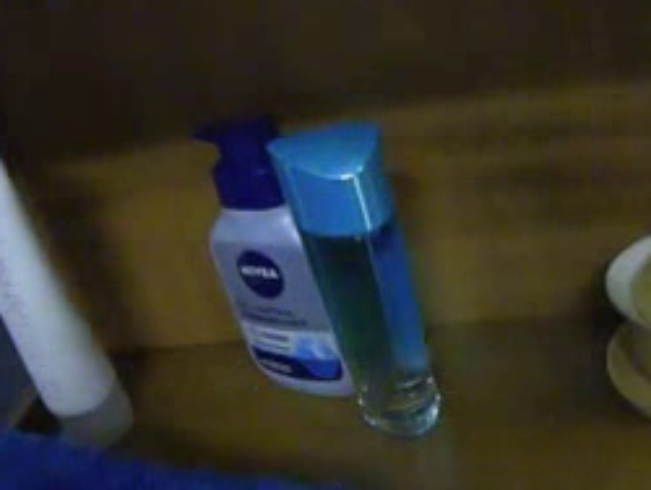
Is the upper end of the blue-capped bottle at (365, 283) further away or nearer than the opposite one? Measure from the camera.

nearer

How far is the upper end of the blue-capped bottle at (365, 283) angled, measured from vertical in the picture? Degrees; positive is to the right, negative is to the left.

-16

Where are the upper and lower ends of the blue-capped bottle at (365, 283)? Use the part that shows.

(324, 128) and (411, 436)

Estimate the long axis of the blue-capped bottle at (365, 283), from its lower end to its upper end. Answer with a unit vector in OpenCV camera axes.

(-0.23, -0.85, -0.47)

